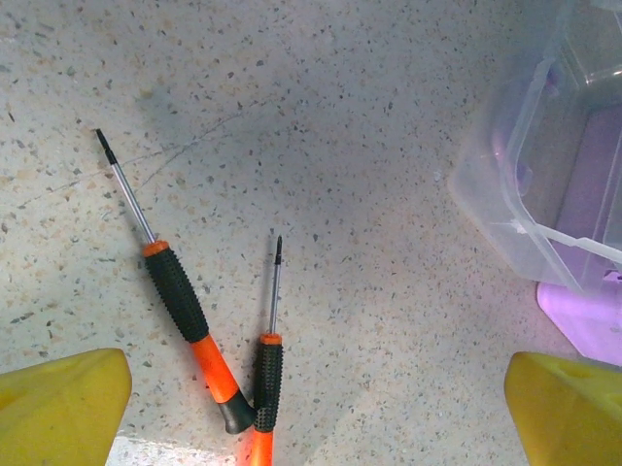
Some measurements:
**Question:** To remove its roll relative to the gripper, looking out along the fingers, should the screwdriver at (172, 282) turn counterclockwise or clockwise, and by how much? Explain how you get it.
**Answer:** Ends: upper (98, 128); lower (244, 429)
Axis, lower to upper (right, down, forward): x=-0.37, y=-0.91, z=-0.17
Fingers: x=0.02, y=-0.46, z=0.89
Result: turn it clockwise by 22 degrees

